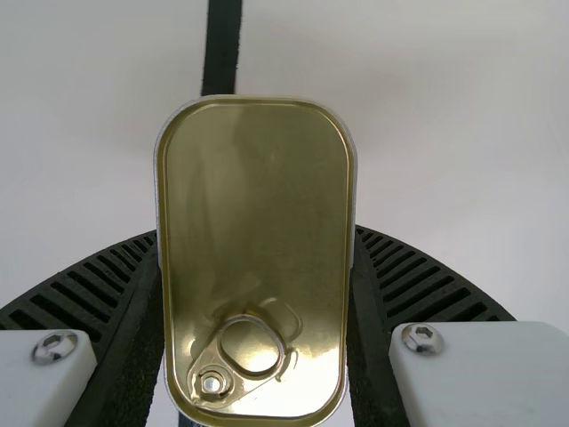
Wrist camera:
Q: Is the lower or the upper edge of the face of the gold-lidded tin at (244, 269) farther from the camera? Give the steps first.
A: Normal (right, down, forward): (0.00, 0.07, -1.00)
Result: Lower
